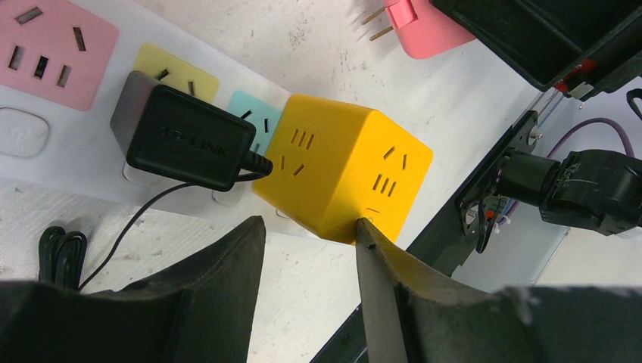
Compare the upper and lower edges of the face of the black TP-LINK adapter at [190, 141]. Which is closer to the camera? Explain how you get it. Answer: Normal (right, down, forward): (0.57, 0.31, -0.76)
Result: Upper.
